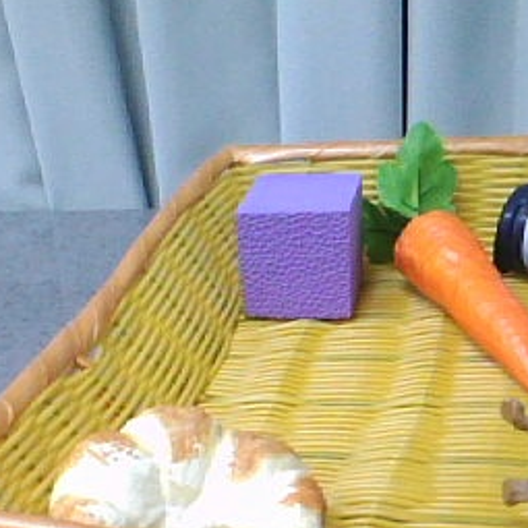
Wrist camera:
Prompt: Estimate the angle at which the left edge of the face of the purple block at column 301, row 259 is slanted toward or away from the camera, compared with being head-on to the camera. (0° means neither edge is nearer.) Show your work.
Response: Normal (right, down, forward): x=-0.17, y=0.42, z=-0.89
Result: away by 9°

